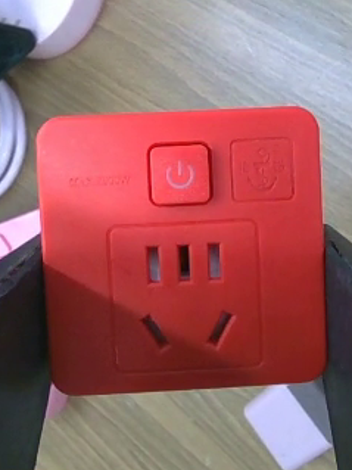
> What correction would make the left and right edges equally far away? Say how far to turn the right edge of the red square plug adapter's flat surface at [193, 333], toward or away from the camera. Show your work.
Normal (right, down, forward): (-0.03, 0.12, -0.99)
Result: 0°
